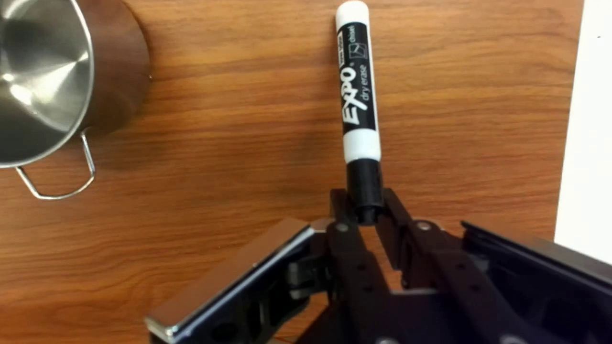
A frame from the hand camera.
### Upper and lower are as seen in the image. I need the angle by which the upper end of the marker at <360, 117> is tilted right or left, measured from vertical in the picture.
Left by 3°.

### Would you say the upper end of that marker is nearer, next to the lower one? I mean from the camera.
No.

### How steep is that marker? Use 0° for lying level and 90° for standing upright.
36°.

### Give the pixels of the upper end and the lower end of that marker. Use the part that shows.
<353, 0> and <366, 224>

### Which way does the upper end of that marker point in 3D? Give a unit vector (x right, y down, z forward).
(0.00, -0.94, 0.34)

